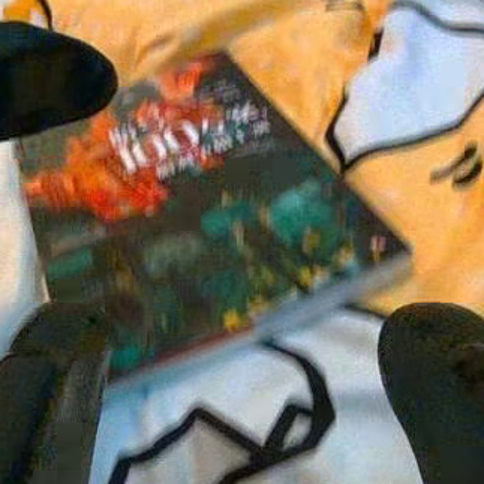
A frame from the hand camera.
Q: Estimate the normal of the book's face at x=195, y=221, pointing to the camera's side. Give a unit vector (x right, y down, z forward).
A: [-0.19, -0.69, -0.70]
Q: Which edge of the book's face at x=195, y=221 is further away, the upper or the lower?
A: the upper edge
